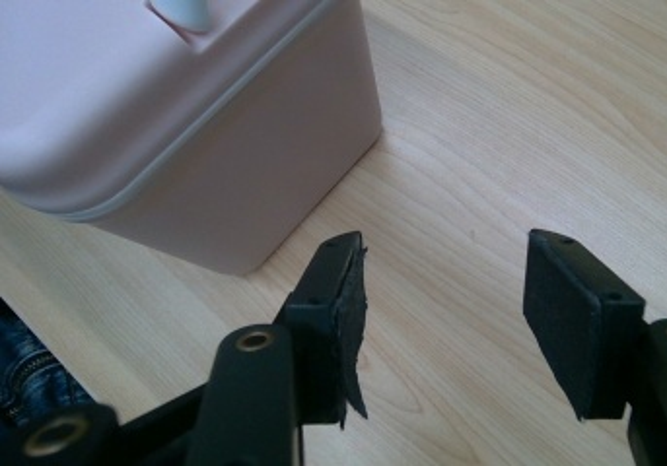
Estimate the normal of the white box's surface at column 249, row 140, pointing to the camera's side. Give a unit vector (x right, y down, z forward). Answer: (0.72, 0.61, -0.33)
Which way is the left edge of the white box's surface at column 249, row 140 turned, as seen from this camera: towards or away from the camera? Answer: towards
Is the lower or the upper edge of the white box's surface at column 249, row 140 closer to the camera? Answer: upper
